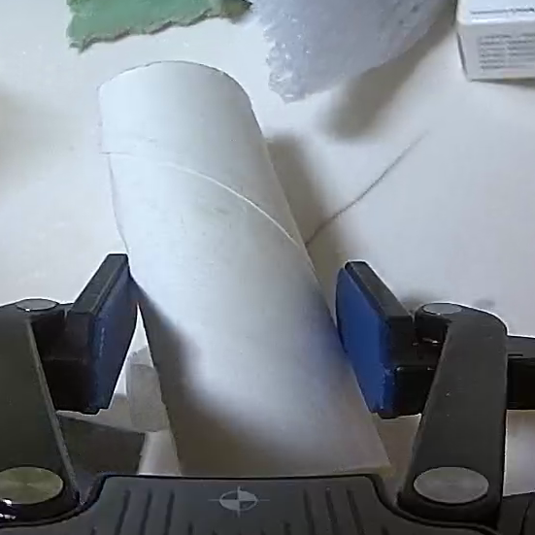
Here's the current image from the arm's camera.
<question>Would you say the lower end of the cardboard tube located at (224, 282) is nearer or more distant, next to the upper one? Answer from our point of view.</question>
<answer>Nearer</answer>
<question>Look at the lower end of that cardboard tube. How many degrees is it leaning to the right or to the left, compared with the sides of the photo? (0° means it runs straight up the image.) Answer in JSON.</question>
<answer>{"direction": "right", "degrees": 16}</answer>
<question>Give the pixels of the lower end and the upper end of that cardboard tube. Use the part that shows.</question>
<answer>(290, 502) and (162, 59)</answer>
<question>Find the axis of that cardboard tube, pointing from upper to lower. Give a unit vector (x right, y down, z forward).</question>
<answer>(0.27, 0.82, -0.50)</answer>
